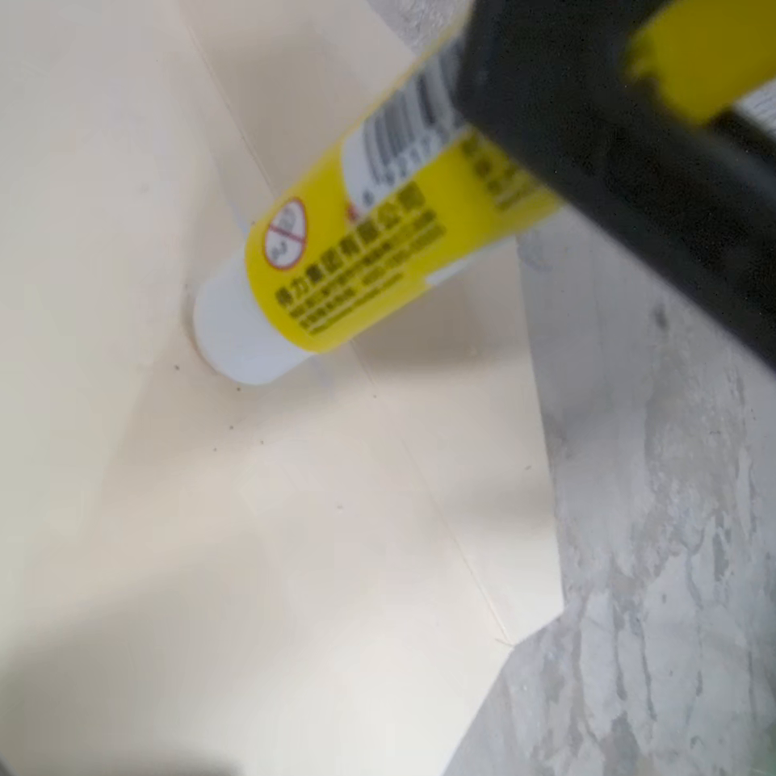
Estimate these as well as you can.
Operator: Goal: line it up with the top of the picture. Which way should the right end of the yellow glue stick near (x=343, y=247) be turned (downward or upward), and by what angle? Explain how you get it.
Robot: Ends: right (x=513, y=108); left (x=205, y=359)
Result: turn it 39 deg down
